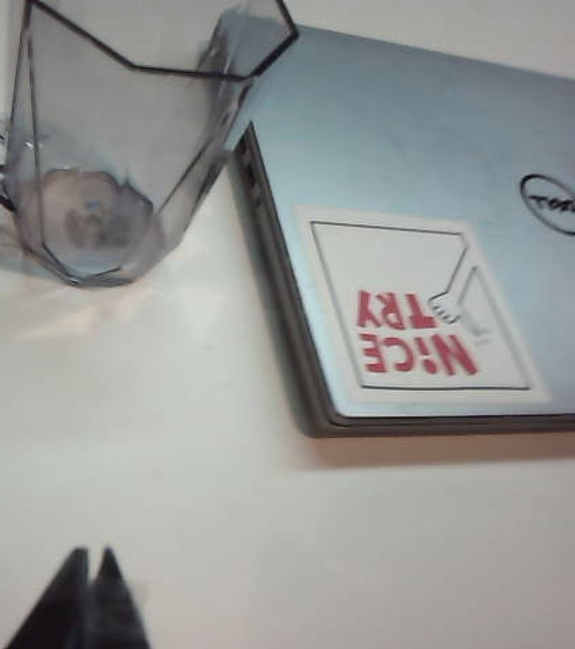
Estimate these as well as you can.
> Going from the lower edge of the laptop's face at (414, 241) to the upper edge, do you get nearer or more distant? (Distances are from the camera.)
More distant
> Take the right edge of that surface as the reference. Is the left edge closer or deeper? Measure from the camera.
Closer
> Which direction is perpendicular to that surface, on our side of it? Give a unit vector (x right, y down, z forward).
[0.43, -0.50, -0.75]
